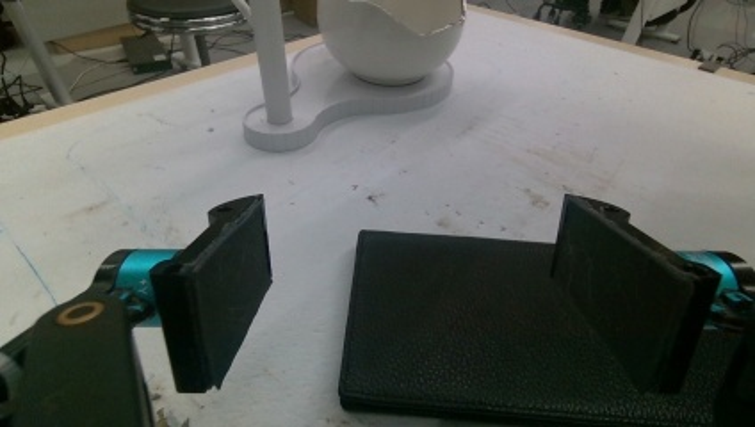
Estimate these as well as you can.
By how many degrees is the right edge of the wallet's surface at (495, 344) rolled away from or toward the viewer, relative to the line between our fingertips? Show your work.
Normal (right, down, forward): [0.05, -0.73, -0.68]
Line between the fingertips: [1.00, 0.00, 0.00]
Result: Away by 3 degrees.

